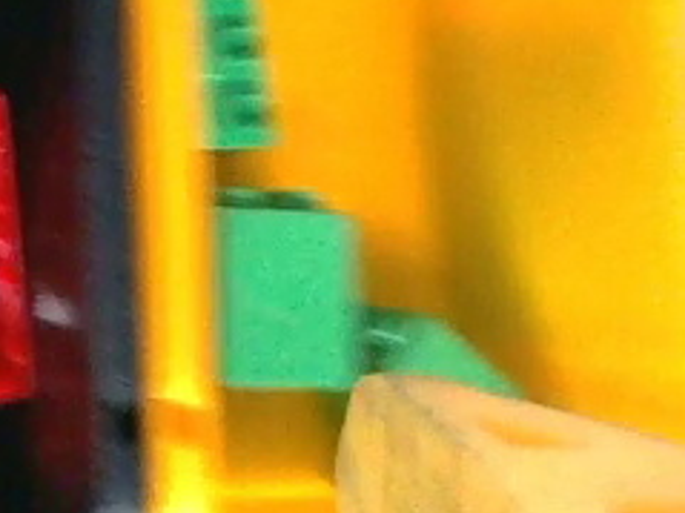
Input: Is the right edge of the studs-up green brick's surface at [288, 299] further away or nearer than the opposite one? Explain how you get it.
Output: Normal (right, down, forward): [0.52, 0.02, -0.85]
Result: Further away.
